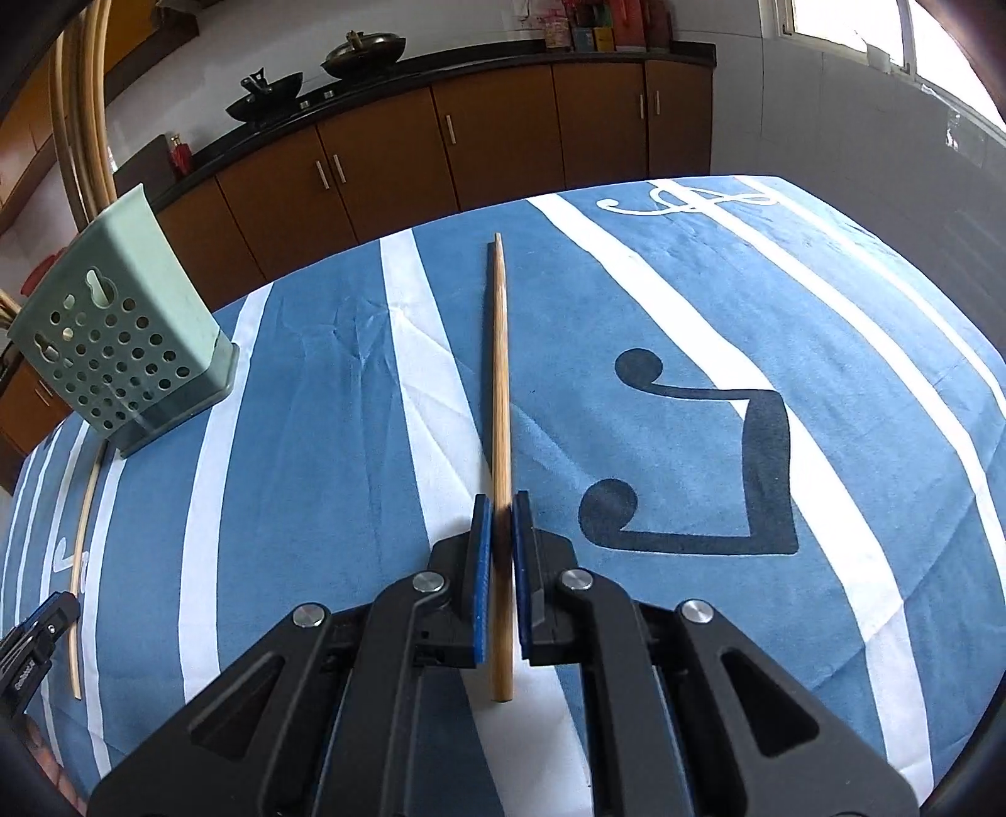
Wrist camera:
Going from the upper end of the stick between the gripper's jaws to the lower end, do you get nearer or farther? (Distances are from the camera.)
Nearer.
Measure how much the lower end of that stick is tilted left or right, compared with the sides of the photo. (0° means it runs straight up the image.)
0°.
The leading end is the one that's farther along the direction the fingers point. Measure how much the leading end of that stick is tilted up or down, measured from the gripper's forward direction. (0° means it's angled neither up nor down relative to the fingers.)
Up by 35°.
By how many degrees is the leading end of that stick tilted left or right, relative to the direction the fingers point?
0°.
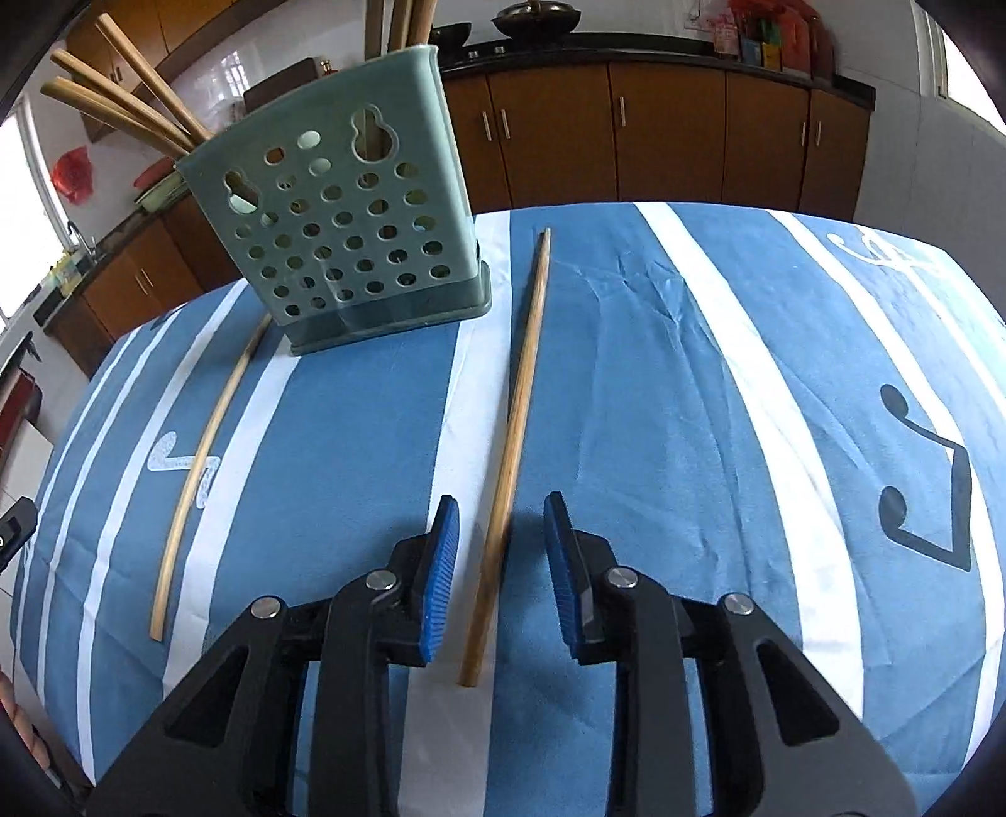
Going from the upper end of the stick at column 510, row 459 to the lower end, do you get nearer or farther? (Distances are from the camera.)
Nearer.
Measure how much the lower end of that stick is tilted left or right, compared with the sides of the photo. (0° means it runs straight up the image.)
Left by 10°.
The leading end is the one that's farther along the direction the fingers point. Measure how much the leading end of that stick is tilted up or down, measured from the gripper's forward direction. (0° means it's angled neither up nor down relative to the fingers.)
Up by 39°.
